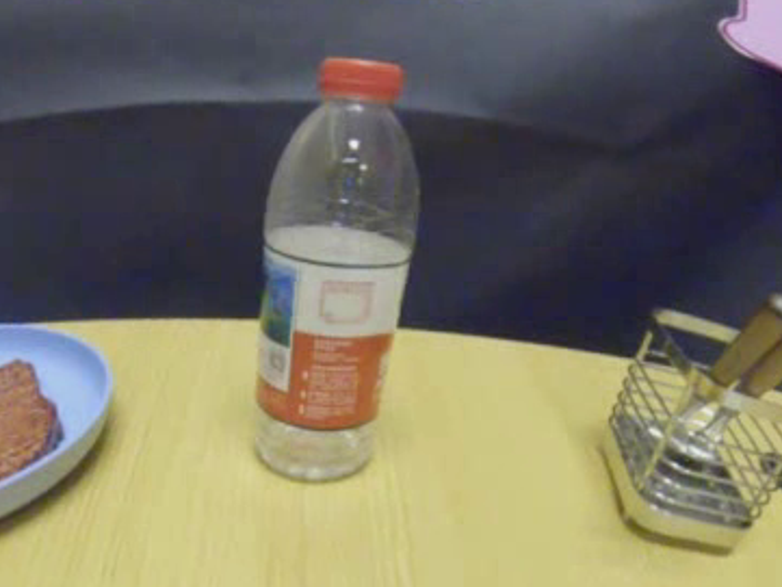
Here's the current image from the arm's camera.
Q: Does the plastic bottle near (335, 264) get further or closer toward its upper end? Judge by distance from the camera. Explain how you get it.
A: Ends: upper (357, 59); lower (309, 480)
Axis, lower to upper (right, down, forward): x=0.14, y=-0.96, z=-0.23
Result: Closer
